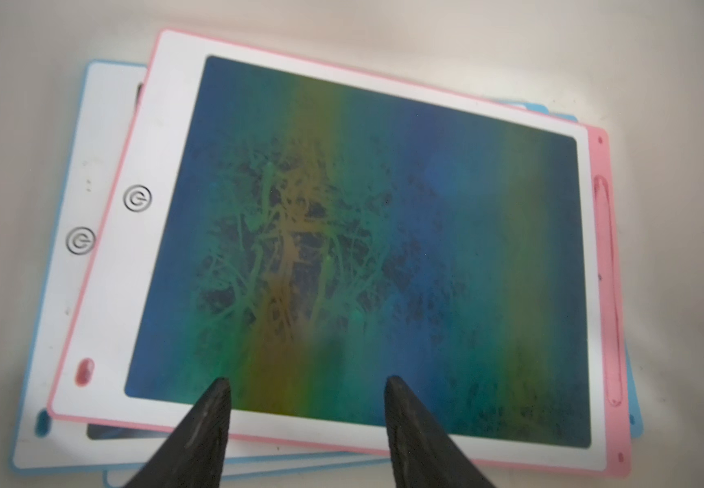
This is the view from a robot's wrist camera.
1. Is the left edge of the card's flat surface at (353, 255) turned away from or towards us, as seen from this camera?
towards
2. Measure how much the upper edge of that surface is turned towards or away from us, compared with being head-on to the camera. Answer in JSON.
{"direction": "away", "degrees": 5}
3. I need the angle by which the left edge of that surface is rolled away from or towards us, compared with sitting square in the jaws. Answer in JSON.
{"direction": "towards", "degrees": 6}
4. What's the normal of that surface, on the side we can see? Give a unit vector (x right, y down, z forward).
x=0.26, y=-0.12, z=-0.96
